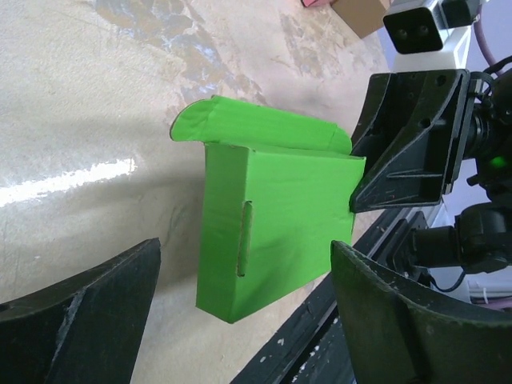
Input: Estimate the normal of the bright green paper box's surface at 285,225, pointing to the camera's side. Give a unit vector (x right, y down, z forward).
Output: [0.74, 0.19, -0.65]
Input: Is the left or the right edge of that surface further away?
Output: the right edge
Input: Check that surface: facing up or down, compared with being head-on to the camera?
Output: down
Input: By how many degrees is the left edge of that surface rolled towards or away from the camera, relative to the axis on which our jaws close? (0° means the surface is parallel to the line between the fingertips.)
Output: towards the camera by 48°
